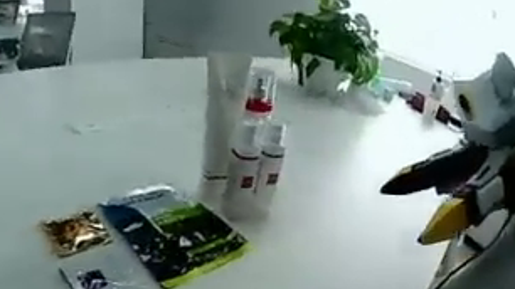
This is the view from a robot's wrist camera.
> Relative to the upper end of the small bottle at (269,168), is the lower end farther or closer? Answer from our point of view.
farther
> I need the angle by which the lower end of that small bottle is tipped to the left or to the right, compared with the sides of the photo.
10° left
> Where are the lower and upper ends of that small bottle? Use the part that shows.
(260,213) and (276,122)
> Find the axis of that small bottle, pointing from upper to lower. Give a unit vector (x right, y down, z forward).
(-0.14, 0.94, 0.30)
